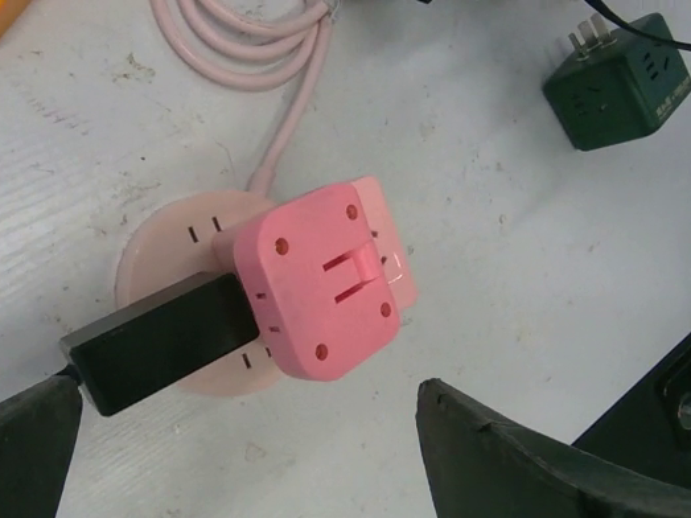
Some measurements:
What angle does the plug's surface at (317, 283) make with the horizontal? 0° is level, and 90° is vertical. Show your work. Normal (right, down, forward): x=0.66, y=-0.08, z=-0.75
Up: x=0.52, y=-0.05, z=-0.85
Result: 10°
